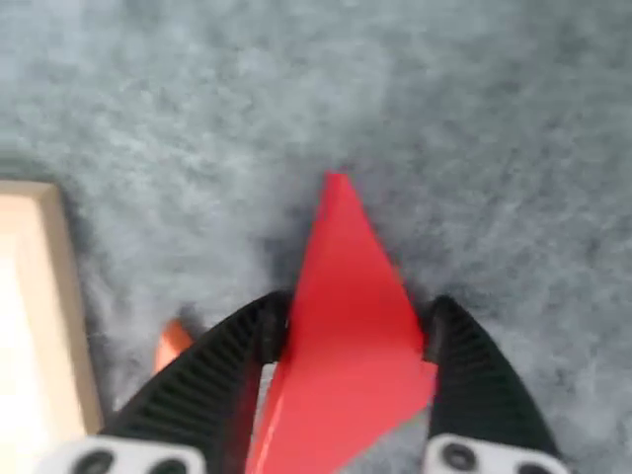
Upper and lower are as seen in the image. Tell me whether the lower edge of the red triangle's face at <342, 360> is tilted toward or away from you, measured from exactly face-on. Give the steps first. Normal (right, down, forward): (0.04, 0.36, -0.93)
Result: away
